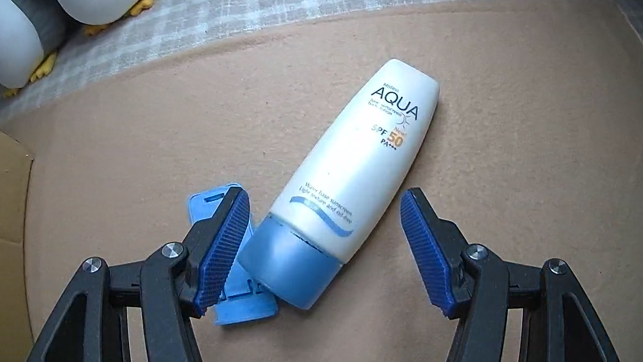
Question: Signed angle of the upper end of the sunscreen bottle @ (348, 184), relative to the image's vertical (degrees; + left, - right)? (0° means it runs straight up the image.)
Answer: -32

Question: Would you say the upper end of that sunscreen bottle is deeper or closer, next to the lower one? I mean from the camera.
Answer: deeper

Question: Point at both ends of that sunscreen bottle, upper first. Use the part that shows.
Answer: (416, 68) and (274, 295)

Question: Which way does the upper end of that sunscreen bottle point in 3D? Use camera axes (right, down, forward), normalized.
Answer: [0.54, -0.81, 0.22]

